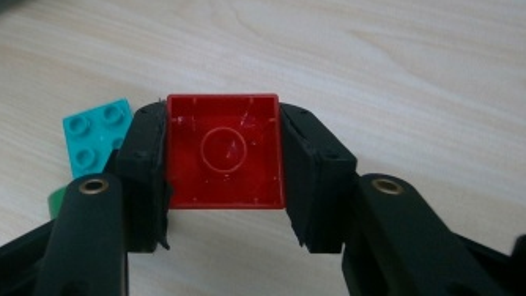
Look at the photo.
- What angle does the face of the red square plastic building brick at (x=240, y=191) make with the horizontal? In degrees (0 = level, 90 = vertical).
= 1 degree
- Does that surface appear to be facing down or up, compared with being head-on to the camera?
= Up
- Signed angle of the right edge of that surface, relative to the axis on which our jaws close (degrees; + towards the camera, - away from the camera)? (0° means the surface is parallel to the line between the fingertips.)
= 5
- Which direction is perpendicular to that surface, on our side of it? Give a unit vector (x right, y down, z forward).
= [0.11, -0.30, -0.95]
